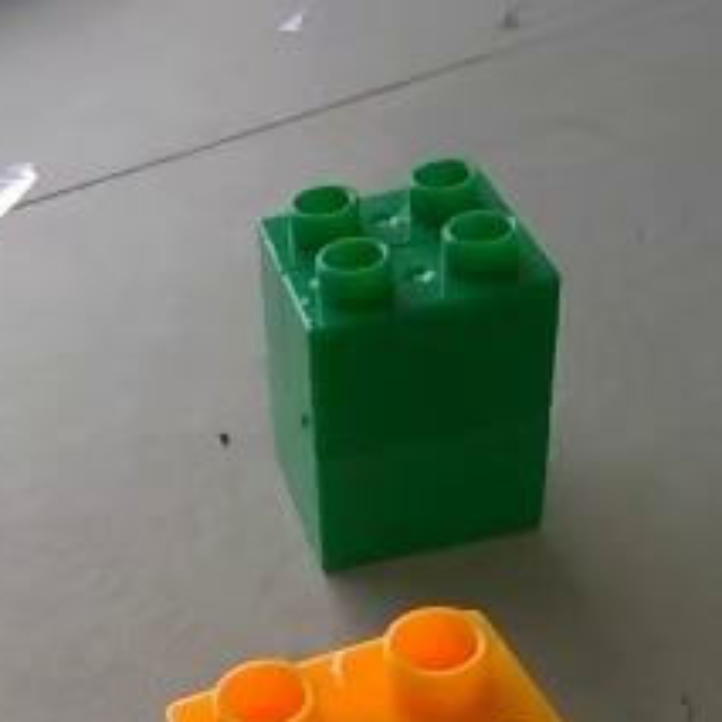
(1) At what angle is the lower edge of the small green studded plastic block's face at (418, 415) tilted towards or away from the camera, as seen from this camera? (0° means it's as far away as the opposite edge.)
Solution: Away from the camera by 24 deg
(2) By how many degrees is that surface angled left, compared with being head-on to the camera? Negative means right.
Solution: -17
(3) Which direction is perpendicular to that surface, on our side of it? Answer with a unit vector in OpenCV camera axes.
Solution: (0.23, 0.35, -0.91)
